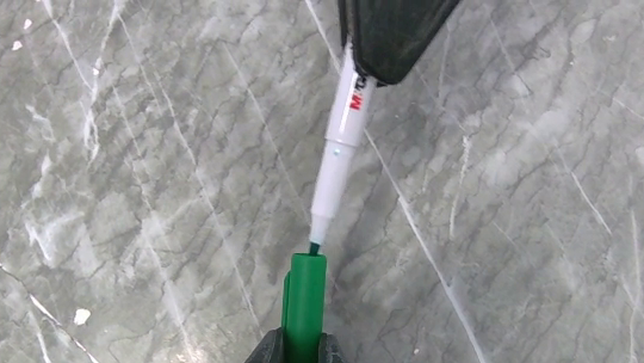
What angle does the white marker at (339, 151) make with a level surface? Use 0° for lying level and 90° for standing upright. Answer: 30°
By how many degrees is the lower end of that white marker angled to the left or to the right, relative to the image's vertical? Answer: Left by 15°
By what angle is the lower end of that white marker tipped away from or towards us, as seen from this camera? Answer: Away by 7°
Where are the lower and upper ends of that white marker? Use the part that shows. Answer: (313, 244) and (367, 47)
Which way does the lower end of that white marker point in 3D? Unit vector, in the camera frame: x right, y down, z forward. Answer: [-0.26, 0.95, 0.18]
